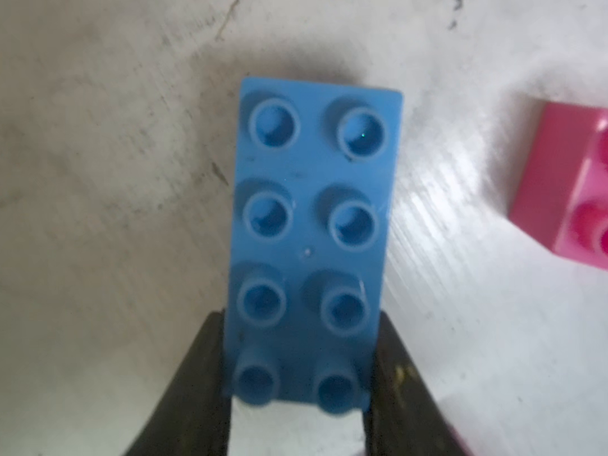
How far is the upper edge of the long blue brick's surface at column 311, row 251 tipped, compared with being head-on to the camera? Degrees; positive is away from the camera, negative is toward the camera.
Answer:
-25
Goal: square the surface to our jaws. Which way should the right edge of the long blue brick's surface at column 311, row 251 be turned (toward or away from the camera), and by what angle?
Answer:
Turn it 2° away from the camera
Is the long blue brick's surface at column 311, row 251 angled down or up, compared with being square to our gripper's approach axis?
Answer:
Up
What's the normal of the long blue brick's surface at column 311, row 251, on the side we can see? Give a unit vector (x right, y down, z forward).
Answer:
[-0.02, 0.37, -0.93]
